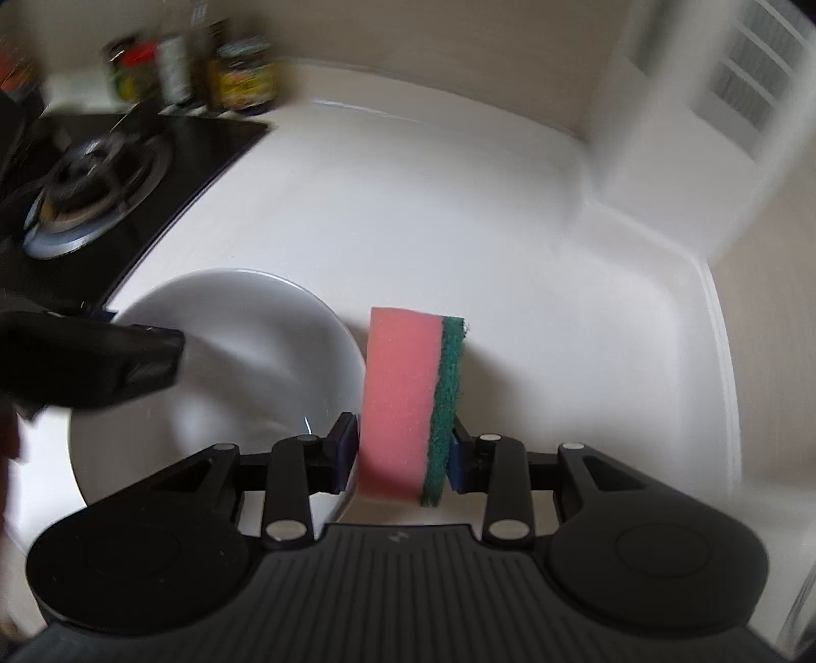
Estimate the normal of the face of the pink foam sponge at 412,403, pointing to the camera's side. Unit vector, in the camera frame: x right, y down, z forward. [-0.04, -0.01, -1.00]
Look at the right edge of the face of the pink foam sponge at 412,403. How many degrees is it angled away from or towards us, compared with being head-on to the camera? towards us by 2 deg
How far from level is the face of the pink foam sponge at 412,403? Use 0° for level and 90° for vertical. 32 deg
